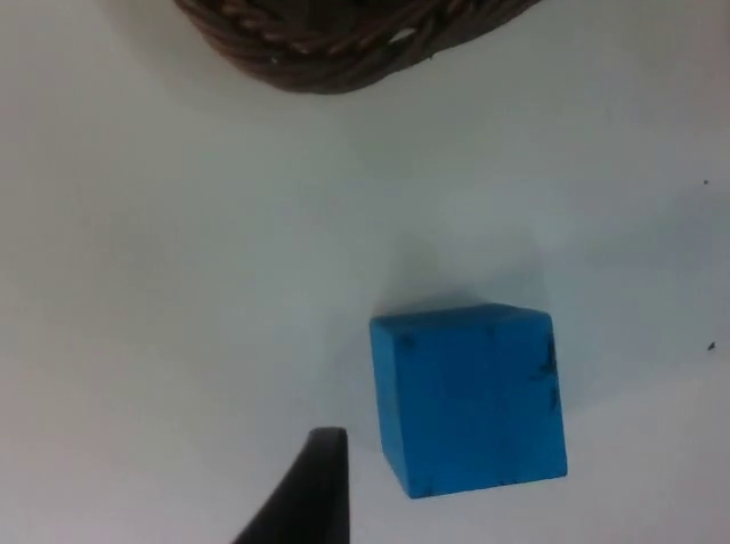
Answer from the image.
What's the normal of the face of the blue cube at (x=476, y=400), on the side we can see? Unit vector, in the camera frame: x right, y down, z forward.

(0.10, -0.02, -1.00)

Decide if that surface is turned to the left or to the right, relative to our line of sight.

To the right.

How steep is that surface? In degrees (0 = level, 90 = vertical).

1°.

